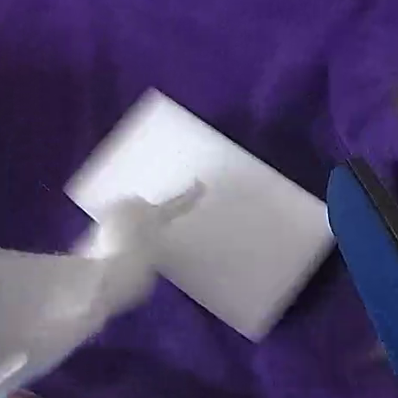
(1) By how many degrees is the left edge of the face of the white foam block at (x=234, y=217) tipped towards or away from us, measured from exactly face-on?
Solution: 4° away from us
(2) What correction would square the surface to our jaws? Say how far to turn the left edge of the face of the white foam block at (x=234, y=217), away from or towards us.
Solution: turn it 11° towards us
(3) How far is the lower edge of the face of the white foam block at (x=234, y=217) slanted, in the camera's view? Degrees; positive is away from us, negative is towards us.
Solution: -17
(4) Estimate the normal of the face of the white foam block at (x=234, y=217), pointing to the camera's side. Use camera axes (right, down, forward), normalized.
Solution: (-0.12, -0.33, -0.94)
